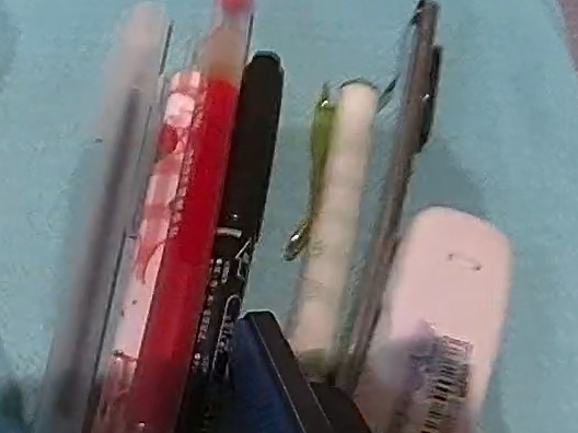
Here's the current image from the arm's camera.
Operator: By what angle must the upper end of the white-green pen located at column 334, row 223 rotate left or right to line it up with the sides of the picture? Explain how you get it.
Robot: Ends: upper column 358, row 81; lower column 303, row 363
Result: turn it left by 11°
